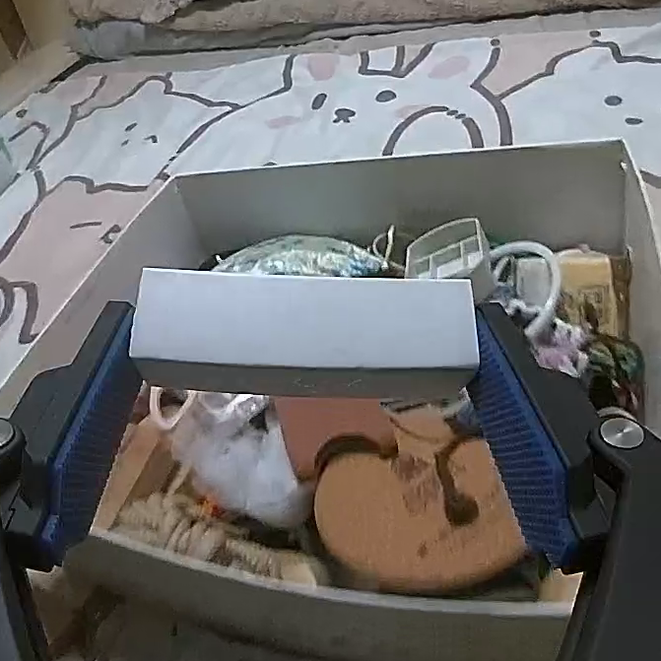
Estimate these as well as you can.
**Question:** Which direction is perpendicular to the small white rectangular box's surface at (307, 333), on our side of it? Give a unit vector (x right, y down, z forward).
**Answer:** x=0.06, y=-0.39, z=-0.92

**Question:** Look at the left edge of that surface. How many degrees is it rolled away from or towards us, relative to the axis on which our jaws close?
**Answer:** 1° towards

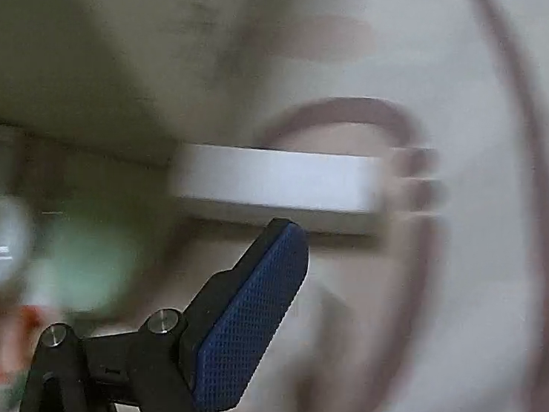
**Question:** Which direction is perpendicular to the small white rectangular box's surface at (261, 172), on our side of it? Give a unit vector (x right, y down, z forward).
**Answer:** x=-0.31, y=-0.33, z=-0.89

